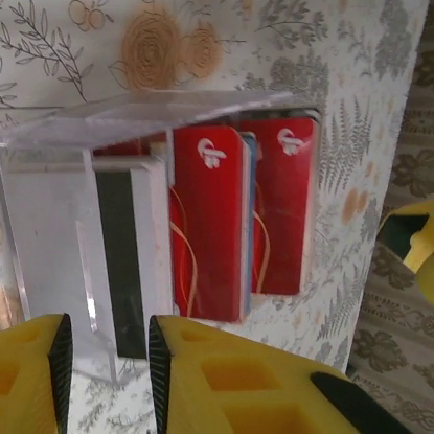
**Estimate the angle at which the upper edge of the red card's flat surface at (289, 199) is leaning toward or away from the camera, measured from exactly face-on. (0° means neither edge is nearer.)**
Toward the camera by 25 deg

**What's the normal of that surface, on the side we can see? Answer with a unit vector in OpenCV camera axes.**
(0.00, 0.45, -0.89)

